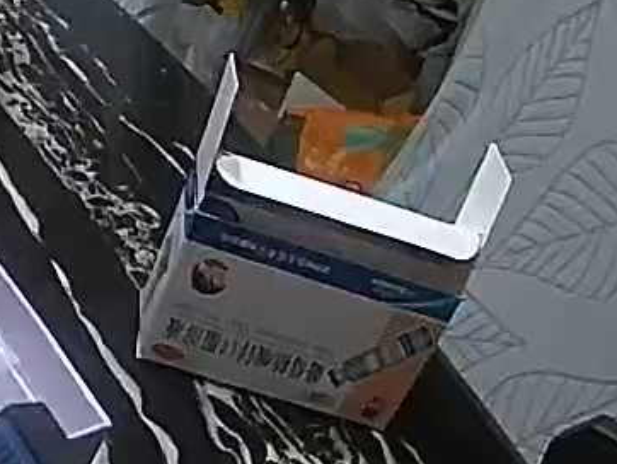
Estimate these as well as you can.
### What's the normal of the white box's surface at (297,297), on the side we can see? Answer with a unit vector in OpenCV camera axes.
x=0.09, y=0.53, z=-0.84

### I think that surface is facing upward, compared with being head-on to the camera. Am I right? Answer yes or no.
no

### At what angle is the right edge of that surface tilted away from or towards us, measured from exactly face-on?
away by 5°

